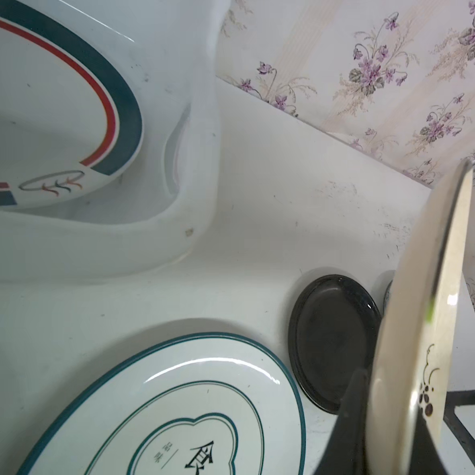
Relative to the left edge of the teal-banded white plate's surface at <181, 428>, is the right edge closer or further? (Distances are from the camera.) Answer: further
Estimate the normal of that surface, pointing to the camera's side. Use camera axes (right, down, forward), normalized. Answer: x=0.37, y=-0.36, z=-0.86
